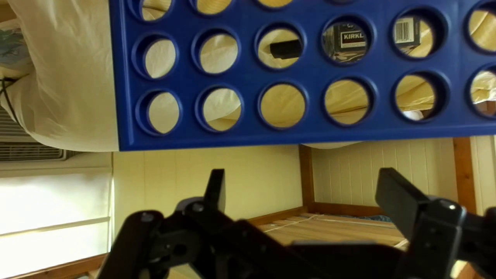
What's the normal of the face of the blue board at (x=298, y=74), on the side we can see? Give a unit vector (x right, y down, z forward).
[-0.14, 0.01, -0.99]
